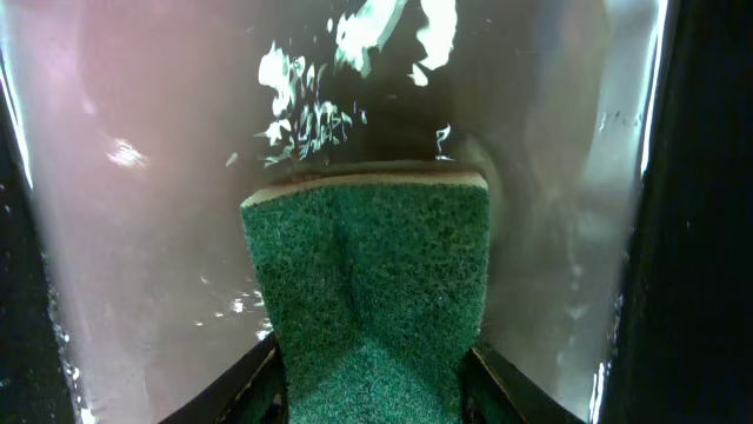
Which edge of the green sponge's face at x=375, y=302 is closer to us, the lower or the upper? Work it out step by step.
Normal (right, down, forward): [-0.07, 0.23, -0.97]
Result: upper
